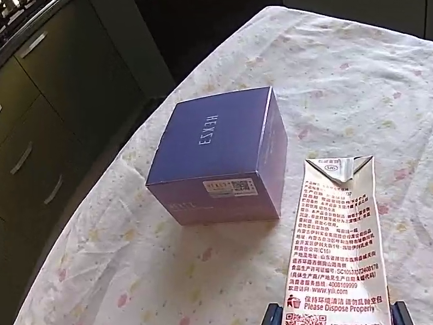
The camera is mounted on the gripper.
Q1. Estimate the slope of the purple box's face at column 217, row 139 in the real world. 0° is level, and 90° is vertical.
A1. 1 degree

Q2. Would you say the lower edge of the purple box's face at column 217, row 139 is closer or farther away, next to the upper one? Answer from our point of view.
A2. closer

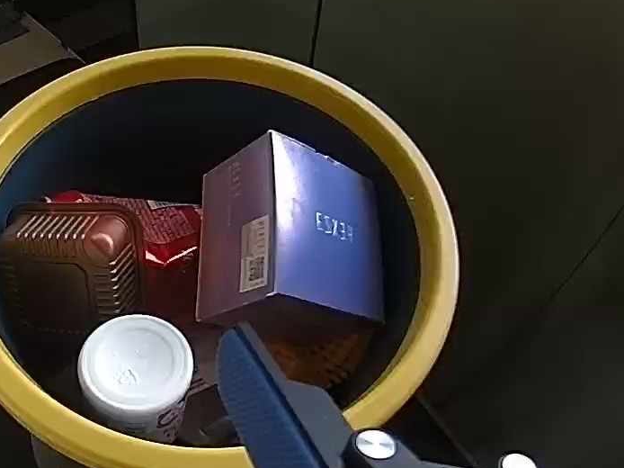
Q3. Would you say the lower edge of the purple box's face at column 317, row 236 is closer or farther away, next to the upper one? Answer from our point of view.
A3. closer

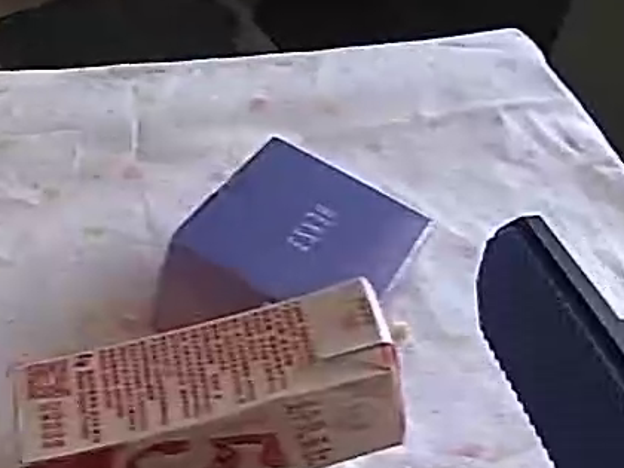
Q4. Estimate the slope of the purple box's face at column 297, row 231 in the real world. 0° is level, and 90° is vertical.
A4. 2 degrees

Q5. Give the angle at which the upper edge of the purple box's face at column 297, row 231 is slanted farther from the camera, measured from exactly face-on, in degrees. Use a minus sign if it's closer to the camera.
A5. 45

